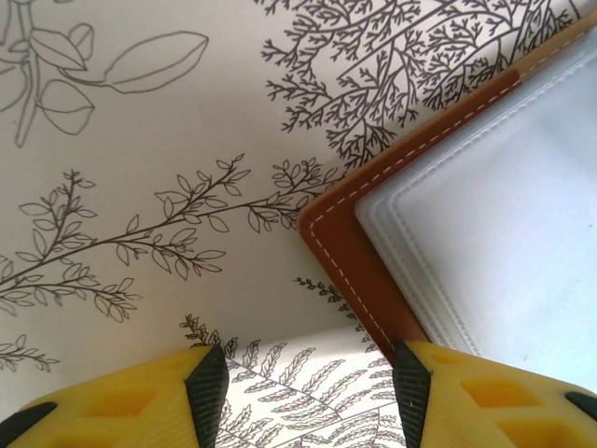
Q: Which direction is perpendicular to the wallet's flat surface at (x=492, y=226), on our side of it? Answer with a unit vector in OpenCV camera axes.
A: (0.20, 0.29, -0.93)
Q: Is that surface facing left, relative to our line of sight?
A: Nope.
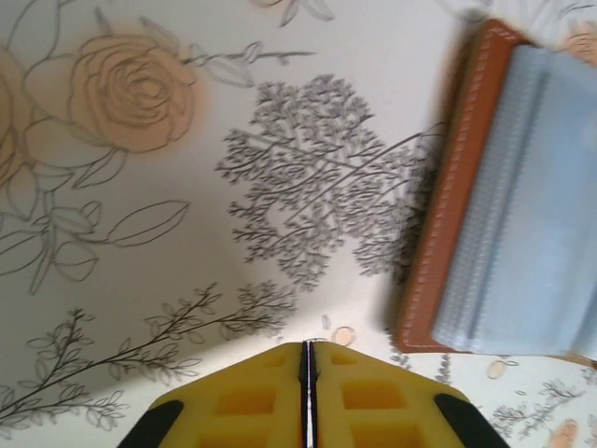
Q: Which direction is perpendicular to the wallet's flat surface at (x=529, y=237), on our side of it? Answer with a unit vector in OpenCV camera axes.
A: (0.32, 0.21, -0.92)
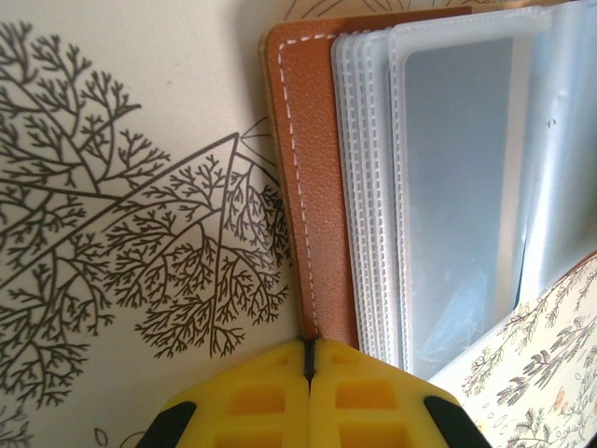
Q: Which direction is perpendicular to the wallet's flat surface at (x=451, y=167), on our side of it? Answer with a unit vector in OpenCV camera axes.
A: (0.56, 0.24, -0.79)
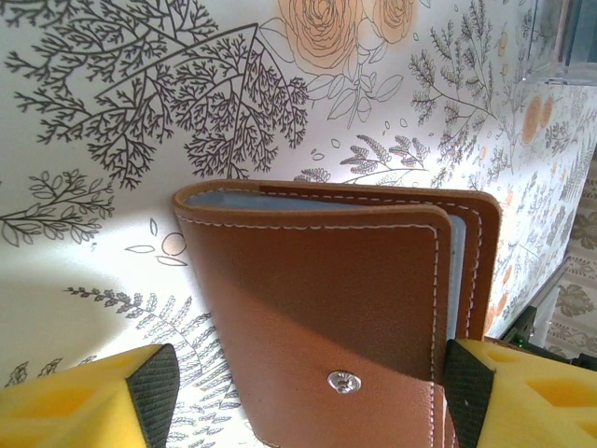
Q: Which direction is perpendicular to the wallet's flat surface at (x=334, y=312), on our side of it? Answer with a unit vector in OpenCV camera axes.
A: (-0.30, 0.50, -0.81)
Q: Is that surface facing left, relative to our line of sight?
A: Yep.
